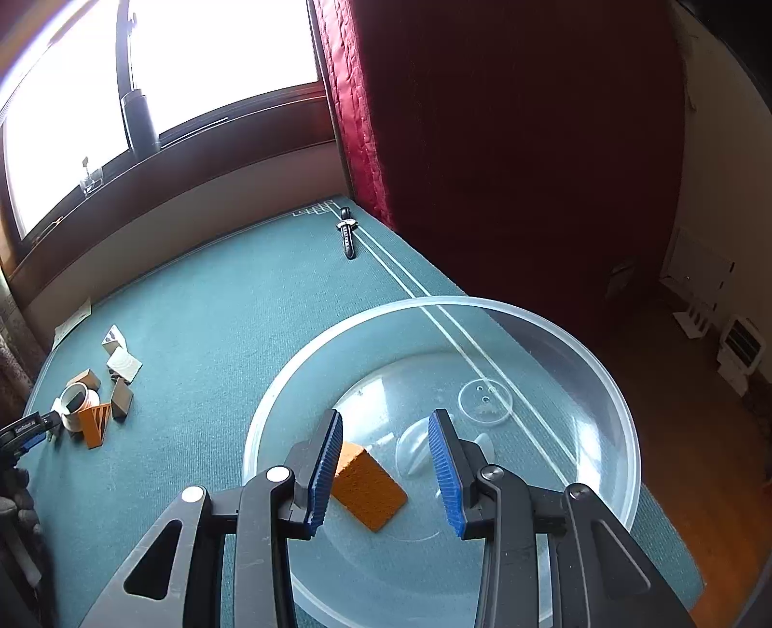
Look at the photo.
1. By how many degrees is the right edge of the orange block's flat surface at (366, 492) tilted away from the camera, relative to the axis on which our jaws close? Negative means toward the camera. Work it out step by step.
Normal (right, down, forward): [0.46, -0.22, -0.86]
Line between the fingertips: [1.00, 0.00, 0.00]
Result: 28
